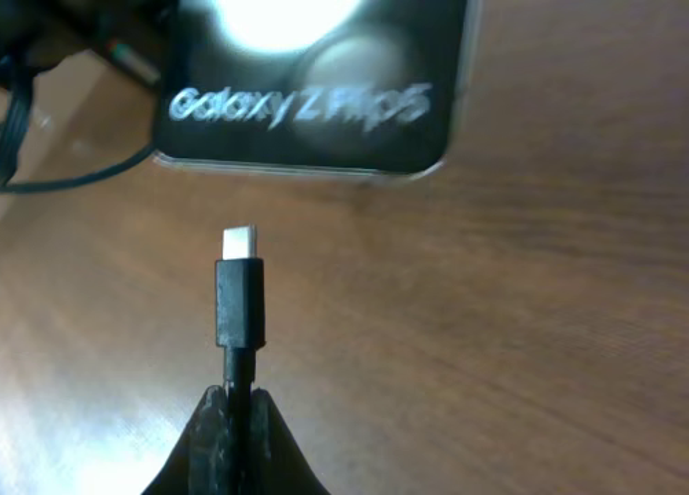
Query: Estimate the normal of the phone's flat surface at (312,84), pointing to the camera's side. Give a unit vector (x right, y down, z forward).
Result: x=-0.17, y=-0.11, z=-0.98
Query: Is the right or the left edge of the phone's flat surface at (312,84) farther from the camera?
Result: left
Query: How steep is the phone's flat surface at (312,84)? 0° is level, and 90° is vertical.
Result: 29 deg
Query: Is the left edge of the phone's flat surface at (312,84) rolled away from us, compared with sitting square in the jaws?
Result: yes
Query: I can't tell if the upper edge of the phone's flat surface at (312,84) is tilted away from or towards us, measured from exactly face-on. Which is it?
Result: away
